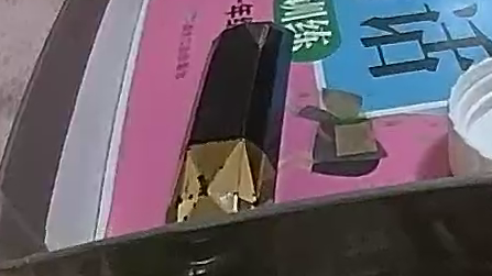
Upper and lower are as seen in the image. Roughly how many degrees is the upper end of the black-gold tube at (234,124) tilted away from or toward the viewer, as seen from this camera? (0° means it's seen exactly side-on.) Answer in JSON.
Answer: {"direction": "away", "degrees": 54}
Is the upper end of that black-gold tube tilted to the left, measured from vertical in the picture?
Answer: no
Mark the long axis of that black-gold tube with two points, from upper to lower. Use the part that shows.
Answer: (255,19) and (218,230)
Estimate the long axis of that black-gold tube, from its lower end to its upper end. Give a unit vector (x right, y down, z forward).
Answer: (0.08, -0.62, 0.78)
